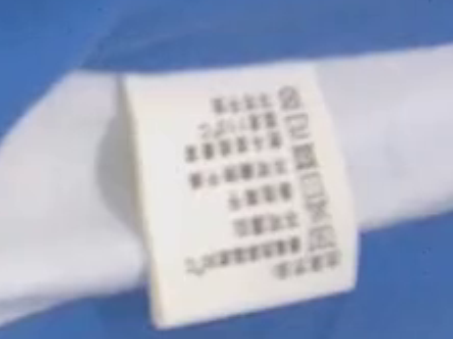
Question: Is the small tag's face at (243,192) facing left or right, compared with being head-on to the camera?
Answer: right

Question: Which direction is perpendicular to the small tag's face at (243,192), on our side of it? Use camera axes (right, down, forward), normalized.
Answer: (0.68, -0.11, -0.73)

